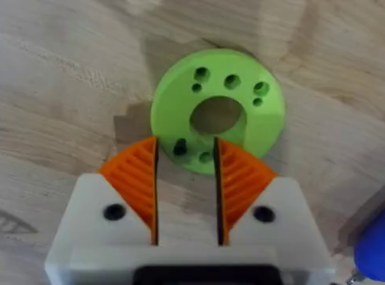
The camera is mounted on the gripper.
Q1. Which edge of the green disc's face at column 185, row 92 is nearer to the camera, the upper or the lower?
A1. the upper edge

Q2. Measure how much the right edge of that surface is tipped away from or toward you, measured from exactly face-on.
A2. away from me by 2°

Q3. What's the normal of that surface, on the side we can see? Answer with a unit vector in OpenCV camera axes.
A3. [0.05, 0.51, -0.86]

